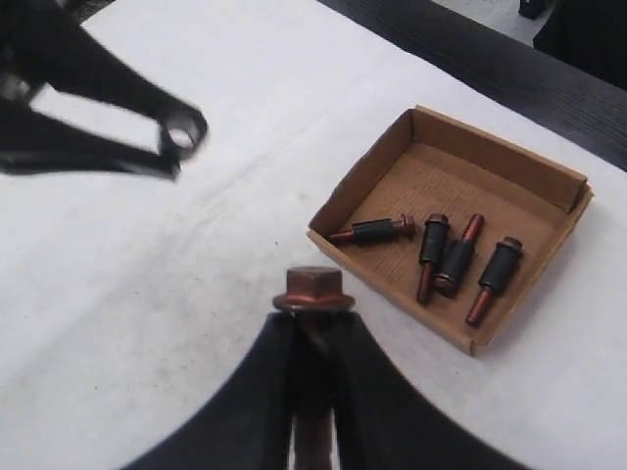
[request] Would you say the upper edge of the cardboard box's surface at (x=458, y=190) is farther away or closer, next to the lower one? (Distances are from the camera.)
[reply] farther away
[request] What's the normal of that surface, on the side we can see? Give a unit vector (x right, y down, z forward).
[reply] (-0.26, -0.44, -0.86)
